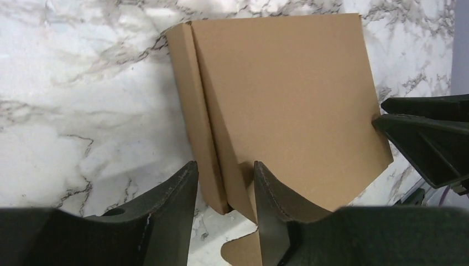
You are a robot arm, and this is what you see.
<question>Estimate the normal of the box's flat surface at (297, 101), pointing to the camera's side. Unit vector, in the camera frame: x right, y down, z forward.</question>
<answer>(0.53, -0.09, -0.84)</answer>
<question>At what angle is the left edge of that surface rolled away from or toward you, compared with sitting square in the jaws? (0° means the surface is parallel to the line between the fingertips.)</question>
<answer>32° toward me</answer>
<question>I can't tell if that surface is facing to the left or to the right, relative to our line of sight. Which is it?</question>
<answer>To the right</answer>
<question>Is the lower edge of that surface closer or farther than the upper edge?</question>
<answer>Closer</answer>
